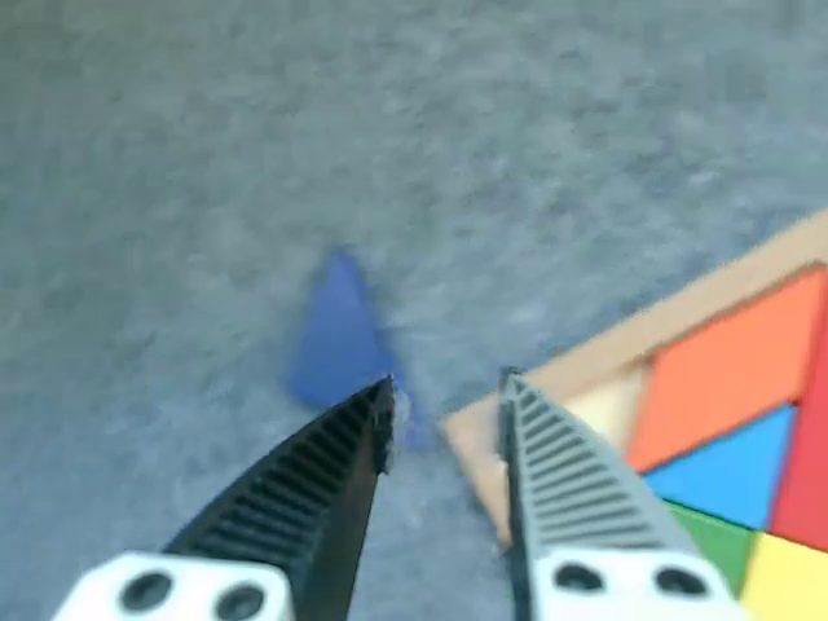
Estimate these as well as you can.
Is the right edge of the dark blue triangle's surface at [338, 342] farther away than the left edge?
no

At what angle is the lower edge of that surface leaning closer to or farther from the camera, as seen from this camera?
closer by 1 degree

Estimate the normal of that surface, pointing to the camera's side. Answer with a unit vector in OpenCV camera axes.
[-0.12, -0.08, -0.99]

